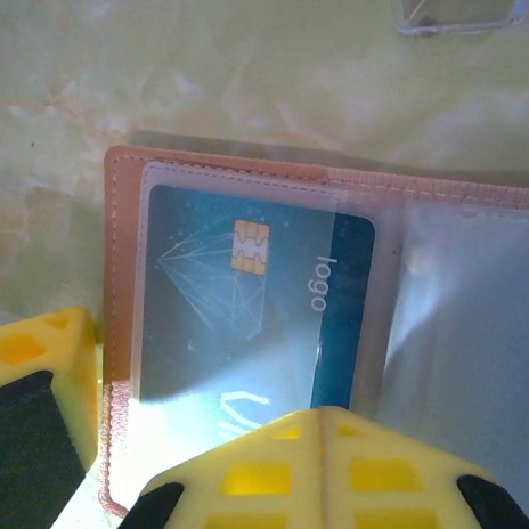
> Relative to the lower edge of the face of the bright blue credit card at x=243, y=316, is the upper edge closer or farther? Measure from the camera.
Closer
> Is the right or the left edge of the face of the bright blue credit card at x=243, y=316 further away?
Left
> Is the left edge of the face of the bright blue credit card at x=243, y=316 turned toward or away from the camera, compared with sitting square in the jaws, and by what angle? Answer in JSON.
{"direction": "away", "degrees": 24}
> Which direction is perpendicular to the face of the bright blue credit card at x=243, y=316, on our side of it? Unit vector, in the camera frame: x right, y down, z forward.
x=-0.50, y=0.13, z=-0.85
